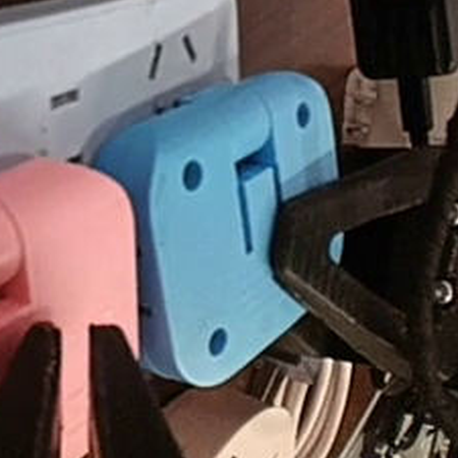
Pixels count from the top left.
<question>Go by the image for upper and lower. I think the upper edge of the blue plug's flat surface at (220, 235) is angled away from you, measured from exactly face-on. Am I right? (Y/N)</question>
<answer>N</answer>
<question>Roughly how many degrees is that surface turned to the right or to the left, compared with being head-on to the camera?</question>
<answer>to the right by 52°</answer>
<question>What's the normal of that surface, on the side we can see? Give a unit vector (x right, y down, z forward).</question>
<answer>(0.79, 0.11, -0.60)</answer>
